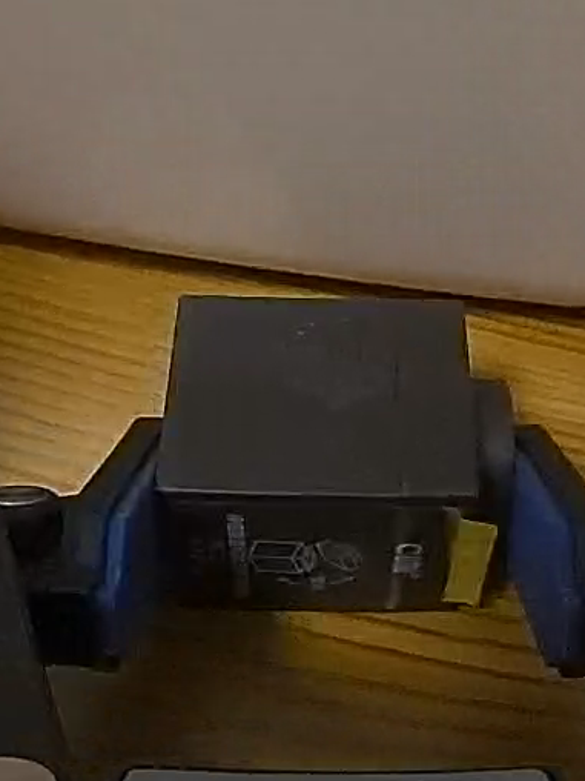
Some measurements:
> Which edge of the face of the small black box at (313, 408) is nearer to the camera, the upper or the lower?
The lower edge.
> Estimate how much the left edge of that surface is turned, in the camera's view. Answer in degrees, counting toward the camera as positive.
0
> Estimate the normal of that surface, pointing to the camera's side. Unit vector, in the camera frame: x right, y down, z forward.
x=-0.02, y=-0.58, z=-0.81
